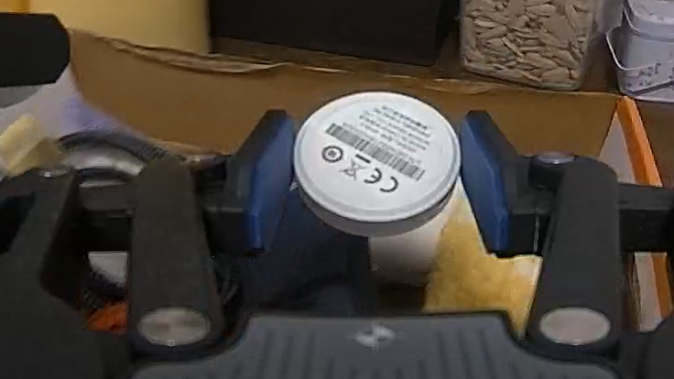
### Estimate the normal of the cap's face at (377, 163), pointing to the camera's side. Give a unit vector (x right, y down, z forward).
[-0.05, -0.58, -0.81]

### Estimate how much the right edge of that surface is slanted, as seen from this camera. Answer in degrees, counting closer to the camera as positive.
1

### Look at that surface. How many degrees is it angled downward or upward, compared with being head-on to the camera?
up by 38°

